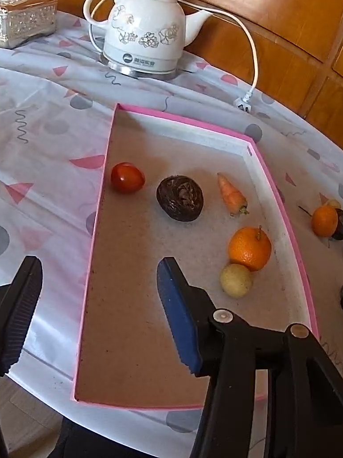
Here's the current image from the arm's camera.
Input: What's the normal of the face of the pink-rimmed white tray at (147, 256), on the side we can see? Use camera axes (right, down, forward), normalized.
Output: x=0.35, y=-0.56, z=-0.75
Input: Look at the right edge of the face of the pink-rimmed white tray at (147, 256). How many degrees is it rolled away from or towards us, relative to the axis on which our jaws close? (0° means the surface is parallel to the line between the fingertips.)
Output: away by 8°
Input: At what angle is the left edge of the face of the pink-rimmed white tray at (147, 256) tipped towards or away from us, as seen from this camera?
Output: towards by 19°
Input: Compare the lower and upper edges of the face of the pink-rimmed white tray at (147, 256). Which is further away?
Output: upper
